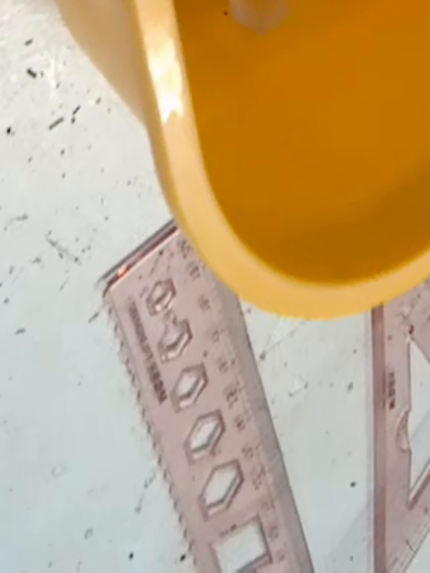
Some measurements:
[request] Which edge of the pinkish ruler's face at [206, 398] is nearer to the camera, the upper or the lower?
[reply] the upper edge
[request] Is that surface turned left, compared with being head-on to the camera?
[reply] no
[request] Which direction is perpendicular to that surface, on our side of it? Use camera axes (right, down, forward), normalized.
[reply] (0.58, 0.53, -0.62)
